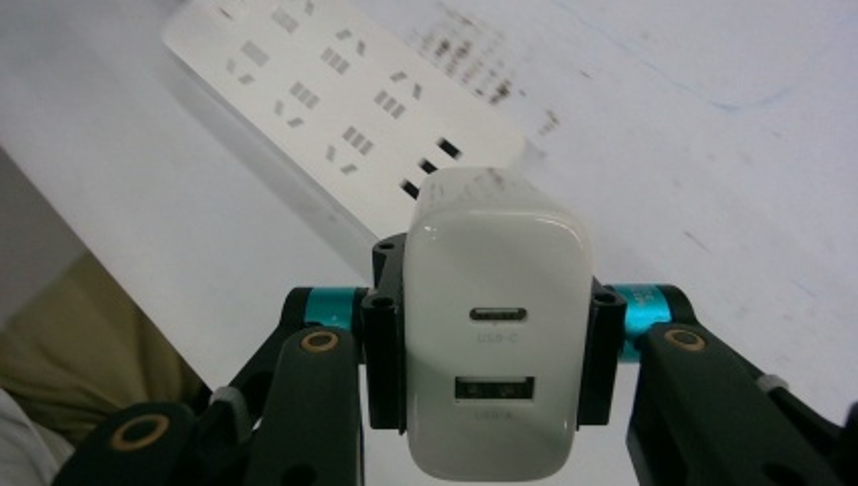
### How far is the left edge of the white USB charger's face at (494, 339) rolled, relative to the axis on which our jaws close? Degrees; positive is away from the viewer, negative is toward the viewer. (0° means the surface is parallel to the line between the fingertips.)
2

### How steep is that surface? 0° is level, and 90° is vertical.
25°

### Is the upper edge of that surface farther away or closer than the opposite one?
closer

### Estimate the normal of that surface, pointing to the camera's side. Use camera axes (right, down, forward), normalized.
[-0.03, 0.27, -0.96]

